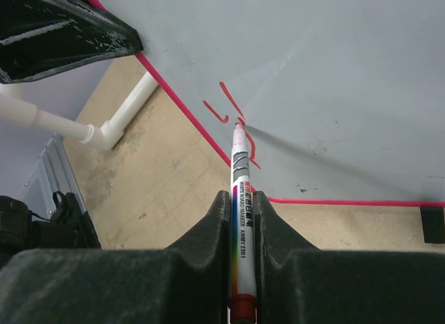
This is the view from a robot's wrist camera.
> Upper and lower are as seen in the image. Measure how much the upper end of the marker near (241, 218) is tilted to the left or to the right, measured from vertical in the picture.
to the left by 1 degree
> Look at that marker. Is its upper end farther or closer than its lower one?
farther
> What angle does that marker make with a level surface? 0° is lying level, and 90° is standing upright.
28 degrees
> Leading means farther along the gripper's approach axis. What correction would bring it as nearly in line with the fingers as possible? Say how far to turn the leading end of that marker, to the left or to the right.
turn it to the right by 2 degrees
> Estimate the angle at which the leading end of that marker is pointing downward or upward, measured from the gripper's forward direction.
downward by 12 degrees
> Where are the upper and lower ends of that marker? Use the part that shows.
(239, 123) and (244, 323)
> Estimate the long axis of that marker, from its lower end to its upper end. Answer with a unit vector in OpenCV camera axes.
(0.04, -0.55, 0.83)
